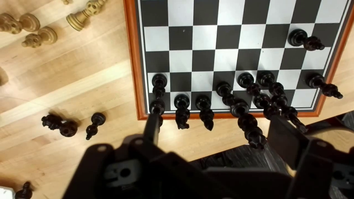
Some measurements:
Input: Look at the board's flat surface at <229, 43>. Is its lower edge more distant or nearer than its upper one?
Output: More distant
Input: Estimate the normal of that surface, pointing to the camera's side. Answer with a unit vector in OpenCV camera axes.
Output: (0.01, 0.47, -0.88)
